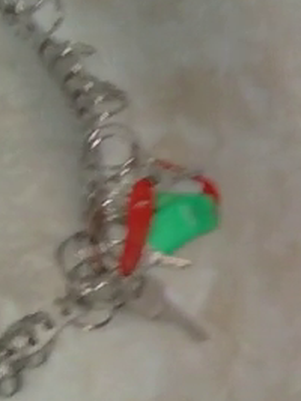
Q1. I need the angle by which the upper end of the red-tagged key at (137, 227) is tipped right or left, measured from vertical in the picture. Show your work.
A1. Ends: upper (146, 178); lower (128, 276)
Result: right by 10 deg

